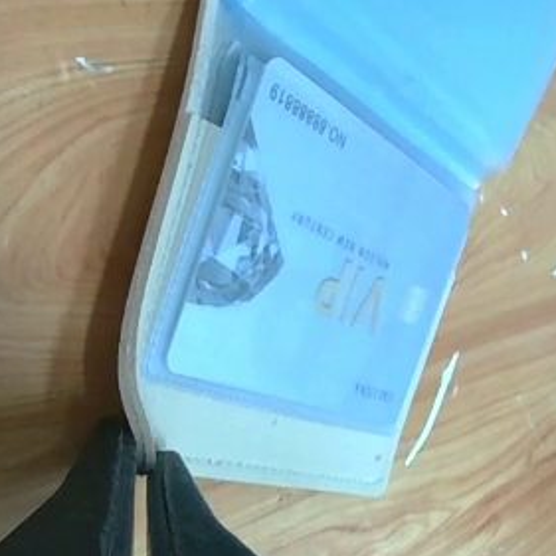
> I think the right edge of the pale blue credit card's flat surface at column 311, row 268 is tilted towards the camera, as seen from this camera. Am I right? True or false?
false
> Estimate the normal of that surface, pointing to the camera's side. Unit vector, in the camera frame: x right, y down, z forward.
(0.75, 0.19, -0.63)
